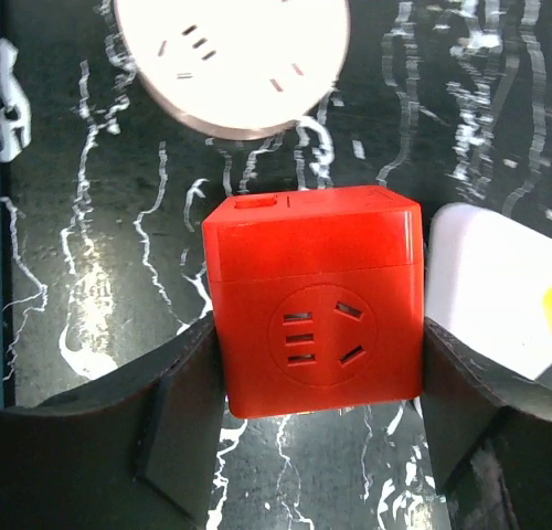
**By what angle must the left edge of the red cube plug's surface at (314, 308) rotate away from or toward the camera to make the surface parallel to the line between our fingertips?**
Turn it away from the camera by 6°

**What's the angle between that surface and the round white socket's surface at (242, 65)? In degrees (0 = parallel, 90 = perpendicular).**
14°

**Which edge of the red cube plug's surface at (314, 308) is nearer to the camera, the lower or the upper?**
Upper

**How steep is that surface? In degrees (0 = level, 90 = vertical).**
14°

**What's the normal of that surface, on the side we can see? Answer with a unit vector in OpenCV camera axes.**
[-0.02, 0.26, -0.96]

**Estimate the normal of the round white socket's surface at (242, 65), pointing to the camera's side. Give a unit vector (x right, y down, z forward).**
[0.15, 0.11, -0.98]

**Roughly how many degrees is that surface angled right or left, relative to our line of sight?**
Right by 6°

